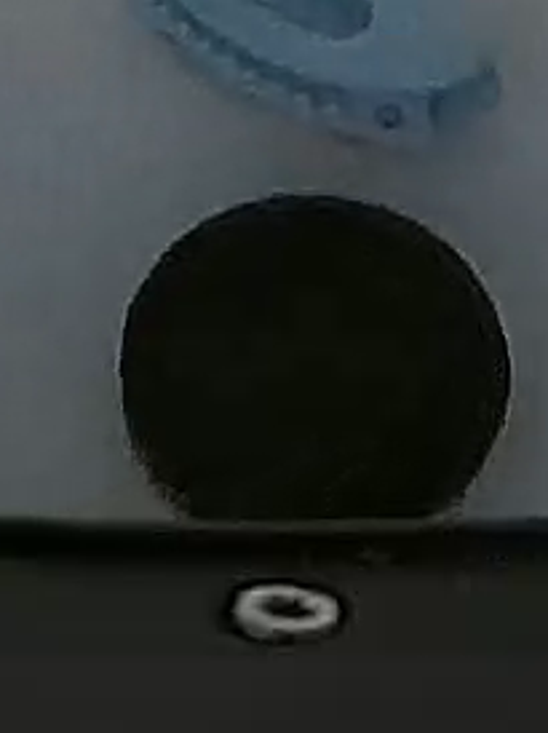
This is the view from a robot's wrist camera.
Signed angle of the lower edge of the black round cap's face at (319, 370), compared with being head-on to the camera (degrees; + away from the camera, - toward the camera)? -15
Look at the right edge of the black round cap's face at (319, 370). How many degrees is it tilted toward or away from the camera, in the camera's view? away by 8 degrees
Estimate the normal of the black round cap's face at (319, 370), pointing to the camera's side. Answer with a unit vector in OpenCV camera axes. (0.12, -0.26, -0.96)
